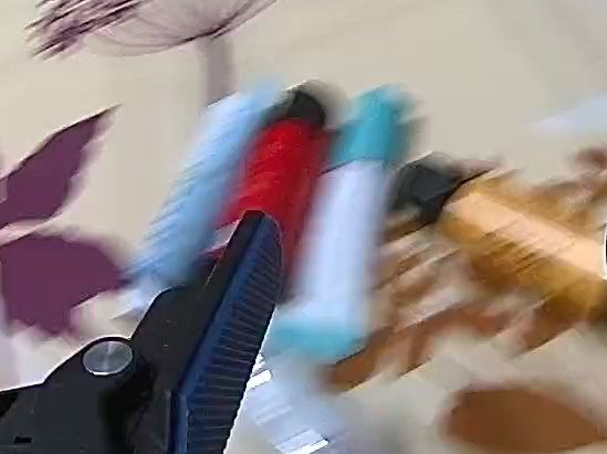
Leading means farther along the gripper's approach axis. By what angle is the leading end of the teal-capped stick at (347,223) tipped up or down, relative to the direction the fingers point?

33° up

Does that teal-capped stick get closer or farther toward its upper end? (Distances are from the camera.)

farther

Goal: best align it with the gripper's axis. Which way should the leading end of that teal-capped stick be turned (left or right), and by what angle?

turn it 9° left

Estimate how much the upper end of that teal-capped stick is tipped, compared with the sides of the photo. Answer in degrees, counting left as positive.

-13

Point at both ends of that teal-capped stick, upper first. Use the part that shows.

(381,83) and (314,362)

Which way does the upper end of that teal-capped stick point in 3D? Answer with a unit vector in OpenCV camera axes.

(0.25, -0.88, 0.41)

